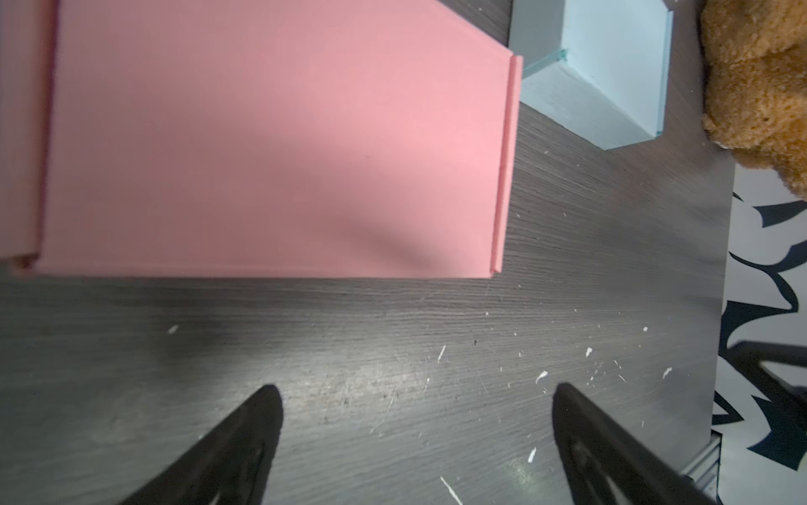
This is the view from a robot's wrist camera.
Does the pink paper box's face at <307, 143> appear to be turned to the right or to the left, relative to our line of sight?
Right.
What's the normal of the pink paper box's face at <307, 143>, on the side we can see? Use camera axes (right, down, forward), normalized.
(0.50, 0.10, -0.86)
